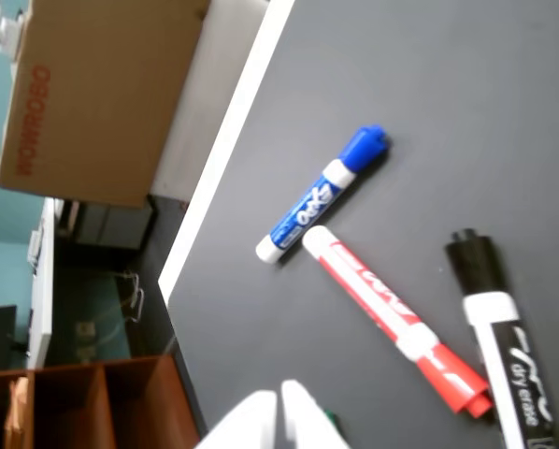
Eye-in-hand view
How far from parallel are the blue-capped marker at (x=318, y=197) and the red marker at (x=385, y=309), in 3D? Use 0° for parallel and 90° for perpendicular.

73 deg

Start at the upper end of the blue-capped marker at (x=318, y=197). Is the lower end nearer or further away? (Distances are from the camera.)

Further away

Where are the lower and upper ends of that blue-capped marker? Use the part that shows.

(x=261, y=259) and (x=381, y=128)

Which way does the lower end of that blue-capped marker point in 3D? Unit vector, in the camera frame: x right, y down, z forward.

x=-0.56, y=0.64, z=0.53

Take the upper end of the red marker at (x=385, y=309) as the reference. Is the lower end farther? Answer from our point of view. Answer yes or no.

No

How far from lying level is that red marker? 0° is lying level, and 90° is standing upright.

1 deg

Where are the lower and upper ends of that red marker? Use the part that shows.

(x=484, y=412) and (x=309, y=230)

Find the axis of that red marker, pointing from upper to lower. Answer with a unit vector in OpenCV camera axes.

x=0.46, y=0.53, z=-0.71

